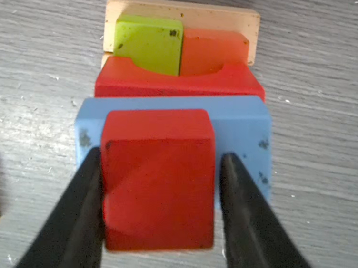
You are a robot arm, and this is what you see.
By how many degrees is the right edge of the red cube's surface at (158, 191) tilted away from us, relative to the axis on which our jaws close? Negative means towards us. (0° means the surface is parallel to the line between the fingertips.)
1
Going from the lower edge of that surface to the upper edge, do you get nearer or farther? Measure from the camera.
nearer
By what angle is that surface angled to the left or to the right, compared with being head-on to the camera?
0 deg
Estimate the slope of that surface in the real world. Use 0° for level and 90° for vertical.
3 deg
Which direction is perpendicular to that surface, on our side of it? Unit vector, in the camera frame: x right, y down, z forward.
x=0.05, y=0.46, z=-0.88
